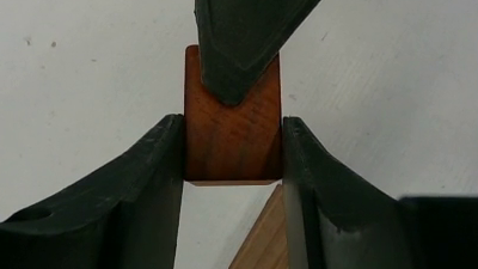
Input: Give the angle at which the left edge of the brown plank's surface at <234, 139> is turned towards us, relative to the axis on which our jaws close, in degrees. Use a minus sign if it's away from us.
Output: 2
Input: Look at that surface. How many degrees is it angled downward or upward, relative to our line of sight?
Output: 4 degrees upward
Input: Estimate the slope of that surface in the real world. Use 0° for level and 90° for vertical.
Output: 17 degrees
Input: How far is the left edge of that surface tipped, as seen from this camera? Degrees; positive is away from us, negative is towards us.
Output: 0
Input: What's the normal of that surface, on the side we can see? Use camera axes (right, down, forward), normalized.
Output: x=0.02, y=-0.07, z=-1.00
